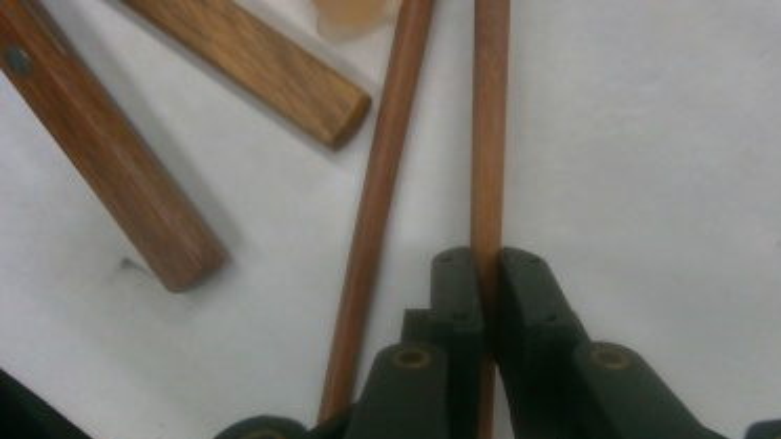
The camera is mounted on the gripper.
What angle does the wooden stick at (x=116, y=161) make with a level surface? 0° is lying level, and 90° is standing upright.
1 degree.
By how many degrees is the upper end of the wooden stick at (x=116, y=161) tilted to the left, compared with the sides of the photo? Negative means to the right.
35
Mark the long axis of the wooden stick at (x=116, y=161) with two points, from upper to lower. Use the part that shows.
(x=1, y=2) and (x=200, y=280)
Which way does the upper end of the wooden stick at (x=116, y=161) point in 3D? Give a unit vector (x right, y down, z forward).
(-0.54, -0.84, 0.02)
